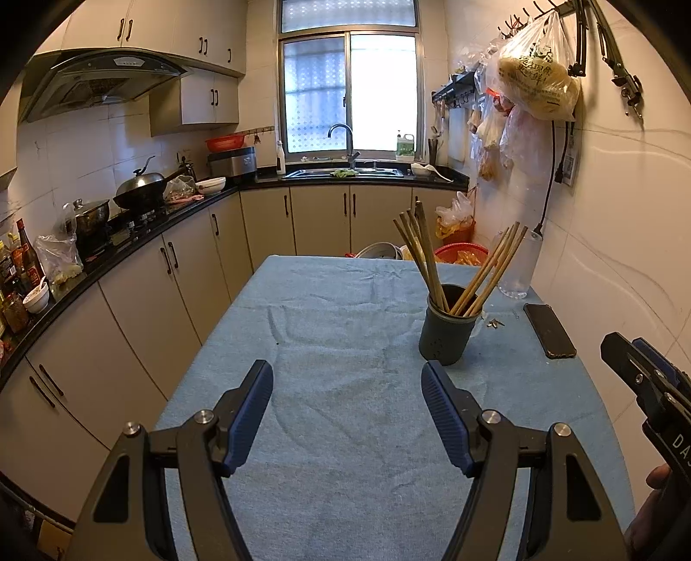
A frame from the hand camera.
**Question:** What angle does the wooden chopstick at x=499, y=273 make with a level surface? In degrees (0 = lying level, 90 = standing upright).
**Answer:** 58°

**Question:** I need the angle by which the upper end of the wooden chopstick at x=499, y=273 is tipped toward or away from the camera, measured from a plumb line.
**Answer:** away from the camera by 28°

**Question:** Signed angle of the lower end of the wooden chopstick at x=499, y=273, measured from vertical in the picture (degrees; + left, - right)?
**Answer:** 32

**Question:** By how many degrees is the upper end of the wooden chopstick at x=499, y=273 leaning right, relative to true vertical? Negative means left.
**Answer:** 18

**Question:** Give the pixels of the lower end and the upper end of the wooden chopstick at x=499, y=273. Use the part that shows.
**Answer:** x=467, y=319 and x=527, y=226

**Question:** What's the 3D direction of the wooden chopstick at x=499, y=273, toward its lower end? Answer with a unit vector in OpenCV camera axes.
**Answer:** (-0.49, 0.83, 0.27)

